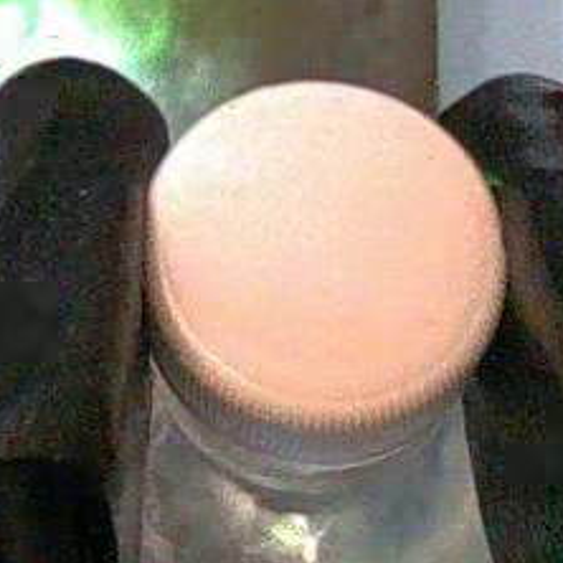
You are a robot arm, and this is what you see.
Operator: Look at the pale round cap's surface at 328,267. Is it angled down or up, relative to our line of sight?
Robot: Up
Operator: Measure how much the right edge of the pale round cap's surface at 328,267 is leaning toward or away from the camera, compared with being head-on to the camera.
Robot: 5° away
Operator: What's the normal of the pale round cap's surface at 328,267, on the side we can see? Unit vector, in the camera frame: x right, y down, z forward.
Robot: (0.04, -0.38, -0.93)
